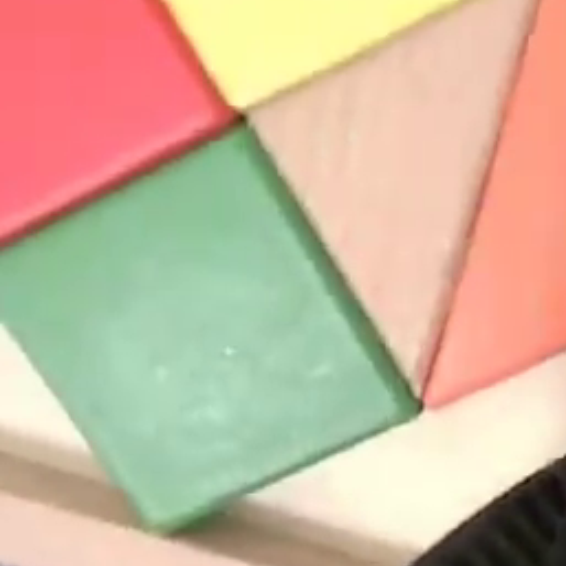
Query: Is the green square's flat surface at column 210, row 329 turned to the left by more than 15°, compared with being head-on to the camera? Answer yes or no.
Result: yes
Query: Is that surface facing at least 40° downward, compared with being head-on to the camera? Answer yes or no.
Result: no
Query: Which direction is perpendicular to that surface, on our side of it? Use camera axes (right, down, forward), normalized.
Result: x=-0.34, y=0.20, z=-0.92
